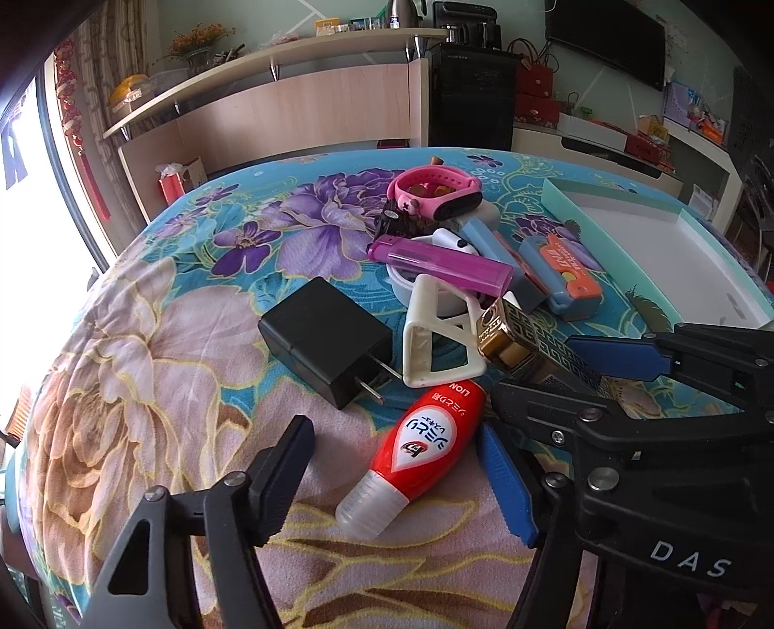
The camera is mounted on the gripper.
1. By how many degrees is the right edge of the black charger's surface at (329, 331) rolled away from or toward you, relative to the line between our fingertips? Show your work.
Normal (right, down, forward): [0.01, -0.62, -0.78]
Line between the fingertips: [1.00, 0.01, -0.01]
Result: away by 1°
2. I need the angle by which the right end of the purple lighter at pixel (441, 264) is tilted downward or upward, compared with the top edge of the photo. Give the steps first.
Ends: right (511, 287); left (370, 244)
Result: down by 17°
